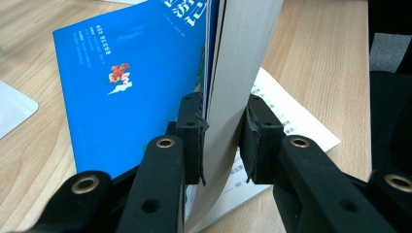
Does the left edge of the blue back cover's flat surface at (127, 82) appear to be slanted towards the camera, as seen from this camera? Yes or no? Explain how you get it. Normal (right, down, forward): x=-0.11, y=-0.51, z=-0.85
Result: No
